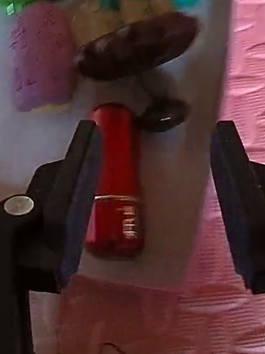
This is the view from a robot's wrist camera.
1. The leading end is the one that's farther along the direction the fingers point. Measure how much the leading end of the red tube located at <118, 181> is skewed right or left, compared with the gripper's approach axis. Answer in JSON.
{"direction": "left", "degrees": 2}
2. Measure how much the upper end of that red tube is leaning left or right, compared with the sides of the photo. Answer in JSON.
{"direction": "right", "degrees": 1}
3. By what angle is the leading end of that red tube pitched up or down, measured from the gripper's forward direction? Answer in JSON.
{"direction": "up", "degrees": 32}
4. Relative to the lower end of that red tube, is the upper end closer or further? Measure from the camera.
further
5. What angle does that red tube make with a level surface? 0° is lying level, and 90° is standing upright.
2°
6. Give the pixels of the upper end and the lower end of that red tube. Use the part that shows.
<119, 104> and <117, 258>
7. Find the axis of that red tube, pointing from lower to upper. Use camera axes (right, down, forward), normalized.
[0.00, -0.94, 0.35]
